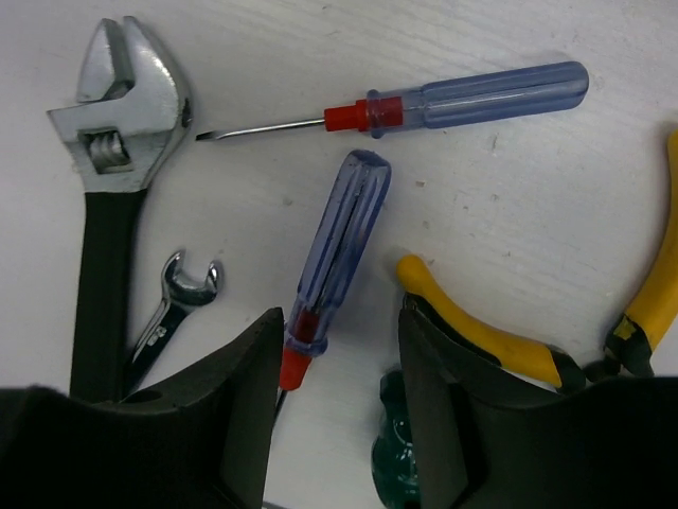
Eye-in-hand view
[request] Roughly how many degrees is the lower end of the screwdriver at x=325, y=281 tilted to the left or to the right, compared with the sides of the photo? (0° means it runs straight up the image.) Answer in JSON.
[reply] {"direction": "left", "degrees": 20}
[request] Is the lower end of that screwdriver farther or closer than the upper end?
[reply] Farther.
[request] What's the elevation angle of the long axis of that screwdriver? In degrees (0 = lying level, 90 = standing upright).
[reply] 2 degrees.
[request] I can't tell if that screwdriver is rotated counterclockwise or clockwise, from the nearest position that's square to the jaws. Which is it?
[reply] CW.
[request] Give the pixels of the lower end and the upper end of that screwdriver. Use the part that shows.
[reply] x=276, y=415 and x=373, y=152
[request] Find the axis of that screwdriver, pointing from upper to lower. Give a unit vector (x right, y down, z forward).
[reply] x=-0.33, y=0.89, z=0.33
